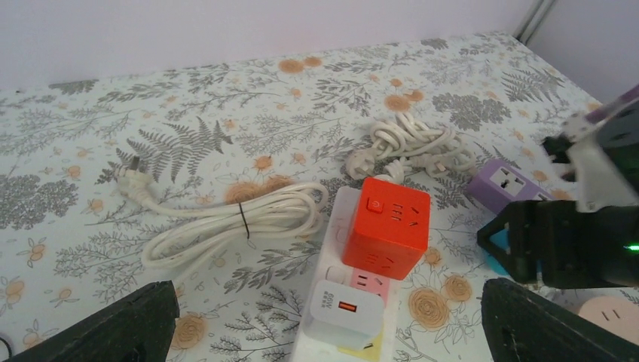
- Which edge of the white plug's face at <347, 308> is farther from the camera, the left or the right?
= Right
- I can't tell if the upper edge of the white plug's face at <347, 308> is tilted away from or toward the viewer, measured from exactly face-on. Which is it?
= Away
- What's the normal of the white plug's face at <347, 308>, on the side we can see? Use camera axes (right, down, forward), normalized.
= (0.12, -0.61, -0.78)
